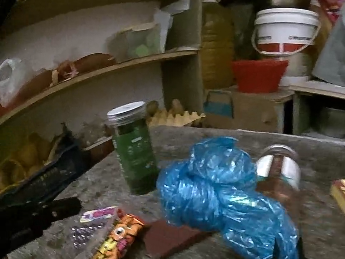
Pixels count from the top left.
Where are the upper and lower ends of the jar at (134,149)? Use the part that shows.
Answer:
(126,104) and (146,193)
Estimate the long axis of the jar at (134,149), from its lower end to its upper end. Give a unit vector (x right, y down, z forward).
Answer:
x=-0.17, y=-0.96, z=-0.24
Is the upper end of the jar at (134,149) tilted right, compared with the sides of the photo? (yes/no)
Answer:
no
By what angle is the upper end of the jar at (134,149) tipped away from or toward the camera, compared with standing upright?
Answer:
3° away
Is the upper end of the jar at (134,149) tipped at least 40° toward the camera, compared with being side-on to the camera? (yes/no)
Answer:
no
